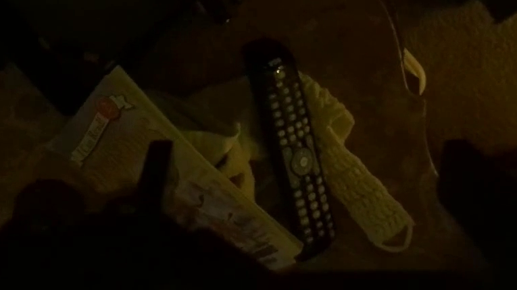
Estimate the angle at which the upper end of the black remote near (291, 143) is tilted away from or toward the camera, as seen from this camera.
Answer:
20° toward
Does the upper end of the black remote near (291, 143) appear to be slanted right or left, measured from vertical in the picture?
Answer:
left
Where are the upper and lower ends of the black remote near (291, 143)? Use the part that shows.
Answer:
(265, 37) and (320, 256)
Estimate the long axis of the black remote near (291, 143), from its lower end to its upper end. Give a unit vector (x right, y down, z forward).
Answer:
x=-0.24, y=-0.92, z=-0.32
